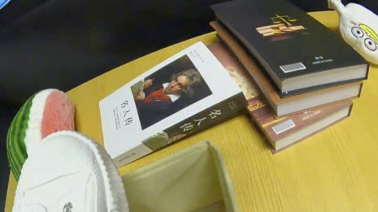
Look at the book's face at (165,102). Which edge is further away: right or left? left
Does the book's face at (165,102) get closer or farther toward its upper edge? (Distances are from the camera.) farther
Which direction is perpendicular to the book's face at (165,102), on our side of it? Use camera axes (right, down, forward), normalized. (-0.46, -0.54, -0.71)
